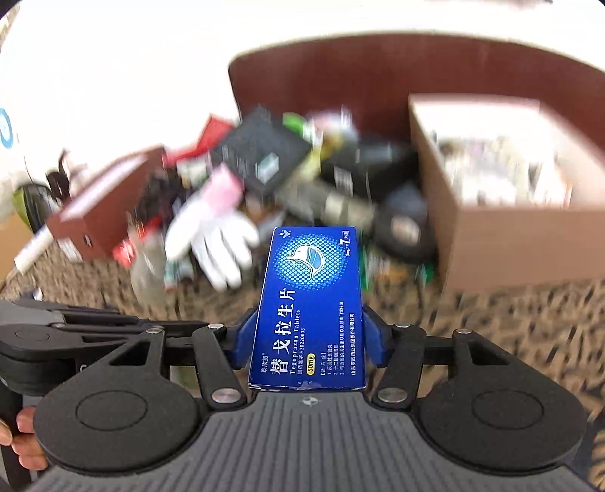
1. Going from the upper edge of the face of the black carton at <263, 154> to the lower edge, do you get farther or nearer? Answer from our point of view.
nearer
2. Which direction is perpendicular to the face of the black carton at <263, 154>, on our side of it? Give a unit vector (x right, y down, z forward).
(0.07, -0.17, -0.98)
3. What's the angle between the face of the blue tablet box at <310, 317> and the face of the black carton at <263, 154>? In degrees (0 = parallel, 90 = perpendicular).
34°
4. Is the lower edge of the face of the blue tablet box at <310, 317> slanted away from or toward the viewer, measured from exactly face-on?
toward
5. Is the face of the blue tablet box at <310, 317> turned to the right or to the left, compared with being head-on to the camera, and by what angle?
5° left
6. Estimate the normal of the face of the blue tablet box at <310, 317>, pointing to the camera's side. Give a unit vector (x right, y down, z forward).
(-0.09, -0.67, -0.73)
